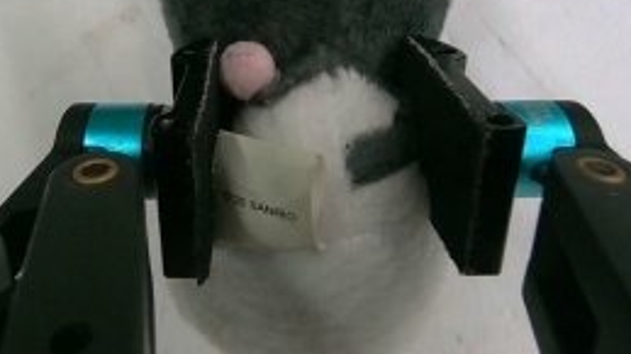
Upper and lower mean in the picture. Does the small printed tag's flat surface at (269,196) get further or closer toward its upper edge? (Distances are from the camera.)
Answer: closer
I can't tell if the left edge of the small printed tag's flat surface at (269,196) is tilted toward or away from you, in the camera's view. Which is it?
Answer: away
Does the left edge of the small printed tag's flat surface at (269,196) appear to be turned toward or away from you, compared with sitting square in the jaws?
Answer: away
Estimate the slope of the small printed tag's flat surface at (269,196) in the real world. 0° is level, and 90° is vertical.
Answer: 37°
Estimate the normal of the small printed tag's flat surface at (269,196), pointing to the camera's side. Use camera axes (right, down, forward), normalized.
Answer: x=-0.30, y=0.36, z=-0.88
